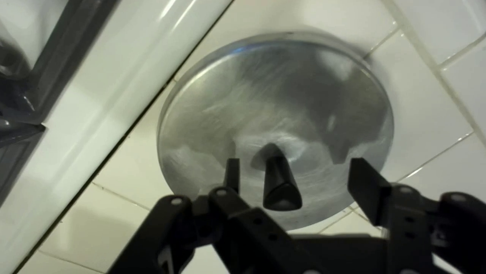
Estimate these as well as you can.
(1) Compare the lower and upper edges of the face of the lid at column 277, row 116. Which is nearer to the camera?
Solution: upper
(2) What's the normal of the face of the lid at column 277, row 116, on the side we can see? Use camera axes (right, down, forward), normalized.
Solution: [0.01, 0.54, -0.84]
